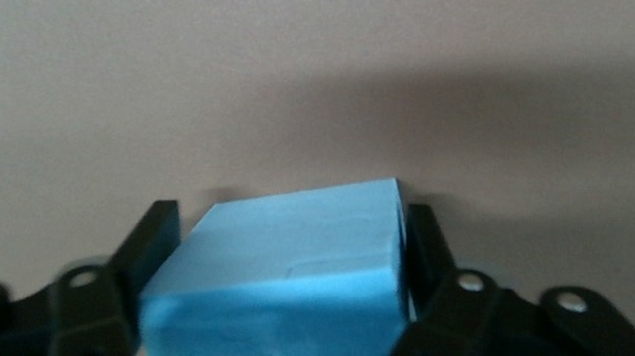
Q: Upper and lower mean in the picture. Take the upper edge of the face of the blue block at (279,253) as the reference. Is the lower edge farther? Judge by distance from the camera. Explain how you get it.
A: Normal (right, down, forward): [-0.17, -0.93, -0.33]
Result: nope
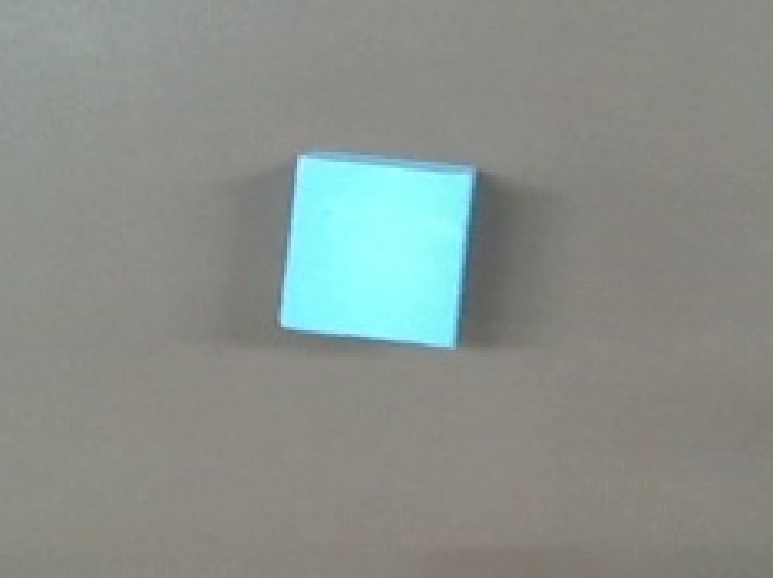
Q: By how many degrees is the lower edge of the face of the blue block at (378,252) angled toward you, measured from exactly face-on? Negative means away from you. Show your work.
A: Normal (right, down, forward): [-0.09, 0.12, -0.99]
Result: -5
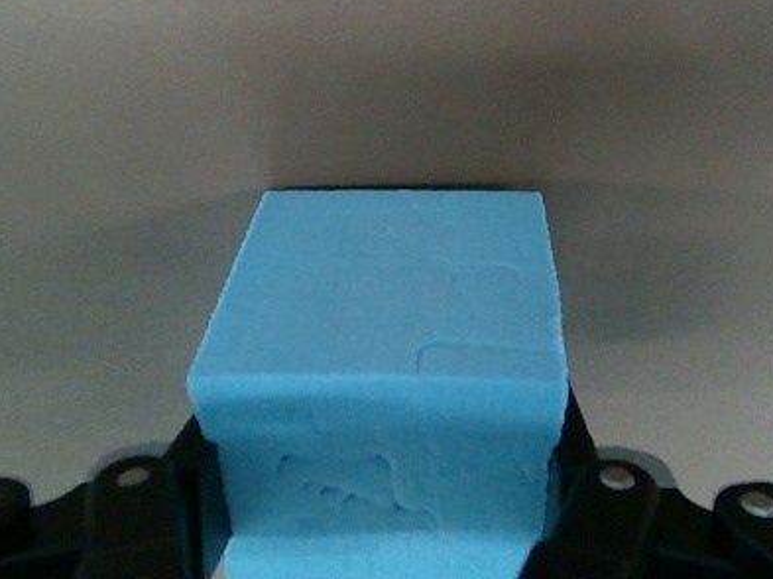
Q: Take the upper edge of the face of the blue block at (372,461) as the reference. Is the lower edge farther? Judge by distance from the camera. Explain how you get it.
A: Normal (right, down, forward): [-0.05, 0.54, -0.84]
Result: yep
